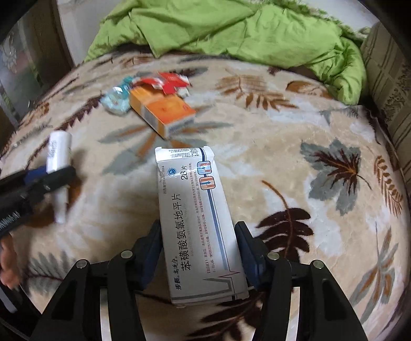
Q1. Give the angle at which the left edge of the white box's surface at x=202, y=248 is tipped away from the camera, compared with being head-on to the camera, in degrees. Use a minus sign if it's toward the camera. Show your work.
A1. Normal (right, down, forward): (0.03, -0.59, -0.81)
Result: -1

